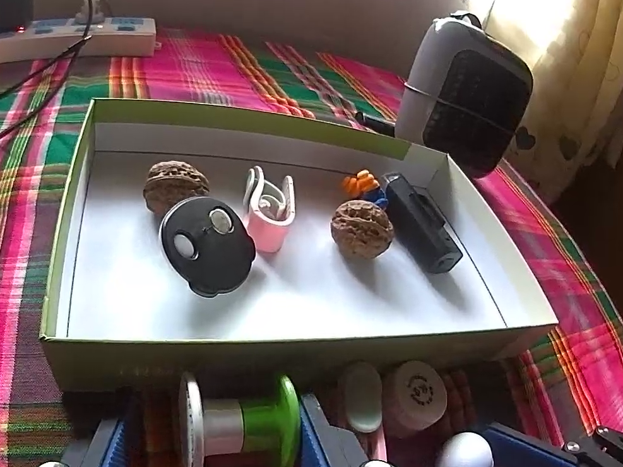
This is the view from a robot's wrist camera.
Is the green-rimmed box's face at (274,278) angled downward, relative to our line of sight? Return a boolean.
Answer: False
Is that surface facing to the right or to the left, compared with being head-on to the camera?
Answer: Right.
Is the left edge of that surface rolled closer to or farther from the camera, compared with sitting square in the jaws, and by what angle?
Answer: 10° closer.
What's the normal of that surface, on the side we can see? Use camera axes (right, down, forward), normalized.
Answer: (0.36, -0.69, -0.62)
